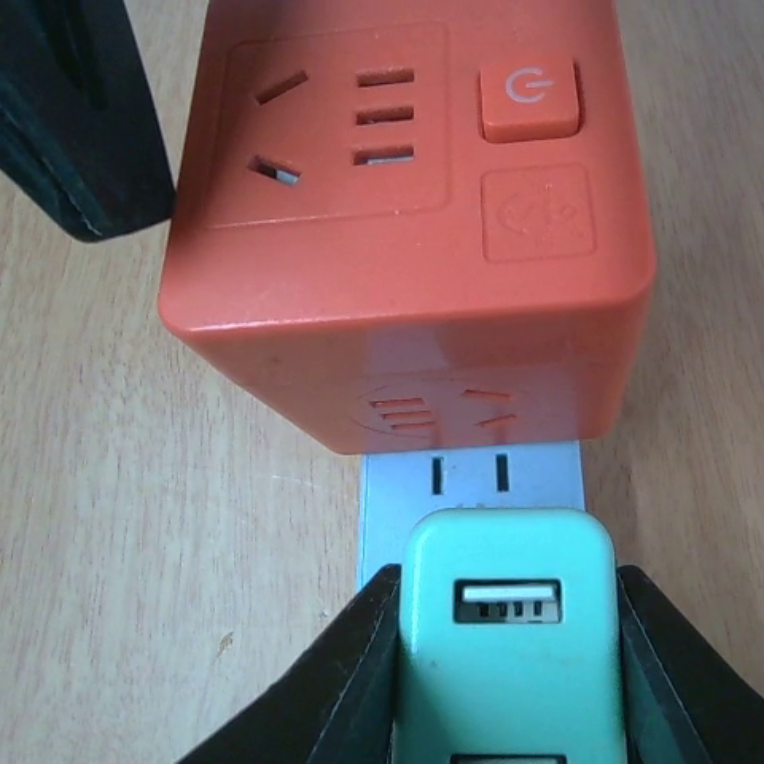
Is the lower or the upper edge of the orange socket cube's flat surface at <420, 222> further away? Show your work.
Normal (right, down, forward): [-0.25, -0.32, -0.92]
Result: upper
